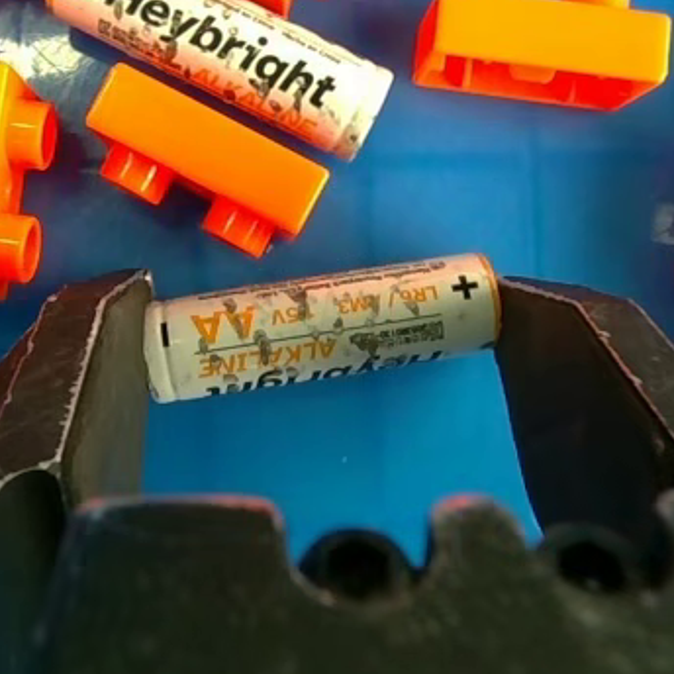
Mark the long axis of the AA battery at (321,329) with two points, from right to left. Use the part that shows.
(502,296) and (145,360)
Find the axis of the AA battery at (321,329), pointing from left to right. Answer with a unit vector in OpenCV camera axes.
x=0.98, y=-0.18, z=0.10
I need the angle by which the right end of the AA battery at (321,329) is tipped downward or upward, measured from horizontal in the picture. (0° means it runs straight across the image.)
Upward by 10 degrees
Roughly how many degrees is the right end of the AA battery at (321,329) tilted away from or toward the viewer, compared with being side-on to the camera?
Away from the viewer by 5 degrees
